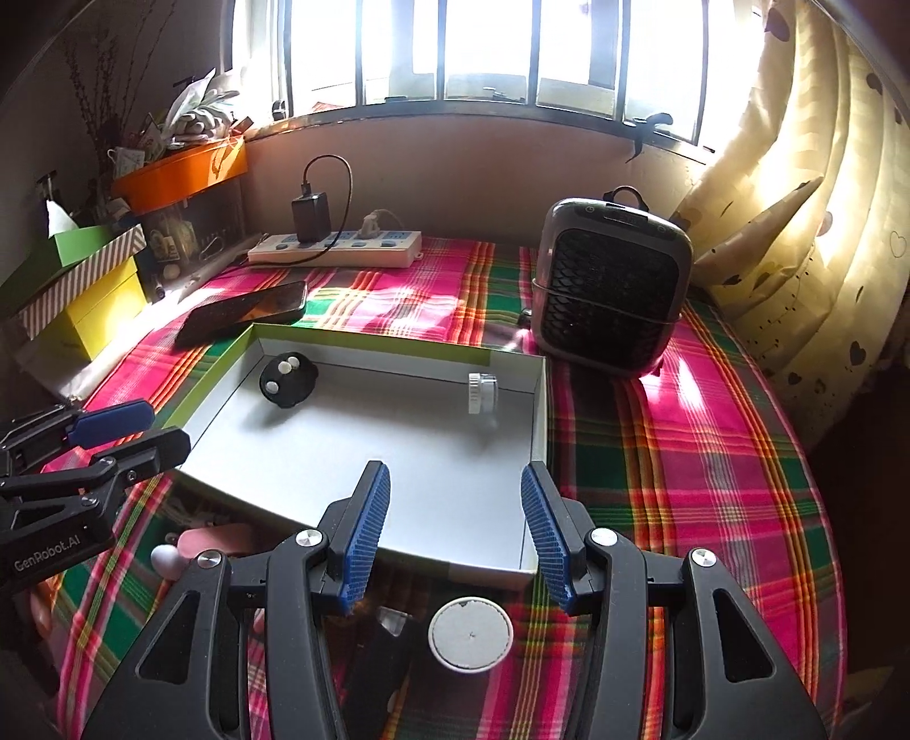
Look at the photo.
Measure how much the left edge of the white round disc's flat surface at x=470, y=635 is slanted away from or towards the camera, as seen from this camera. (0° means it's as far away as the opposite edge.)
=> towards the camera by 2 degrees
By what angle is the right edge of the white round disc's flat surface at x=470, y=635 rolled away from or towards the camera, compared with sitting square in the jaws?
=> towards the camera by 1 degree
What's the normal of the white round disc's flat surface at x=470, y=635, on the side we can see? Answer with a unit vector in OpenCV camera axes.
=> [0.00, -0.71, -0.71]
